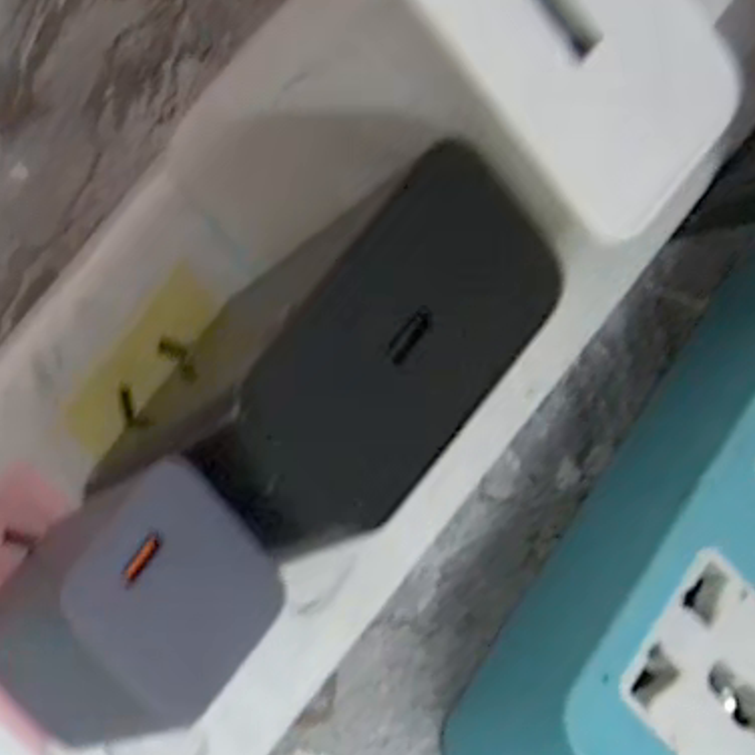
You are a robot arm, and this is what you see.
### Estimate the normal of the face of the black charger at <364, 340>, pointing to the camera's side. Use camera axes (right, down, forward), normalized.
[0.53, -0.24, -0.82]

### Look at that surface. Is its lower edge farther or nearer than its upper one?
Nearer.

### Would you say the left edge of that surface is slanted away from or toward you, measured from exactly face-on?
Toward me.

